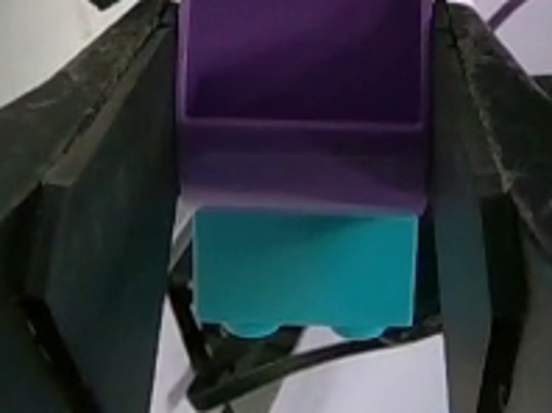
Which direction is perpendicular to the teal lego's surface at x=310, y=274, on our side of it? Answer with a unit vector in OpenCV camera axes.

(-0.02, 0.61, -0.79)

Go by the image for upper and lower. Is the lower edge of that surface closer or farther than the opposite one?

farther

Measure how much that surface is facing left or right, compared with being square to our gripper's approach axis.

3° right

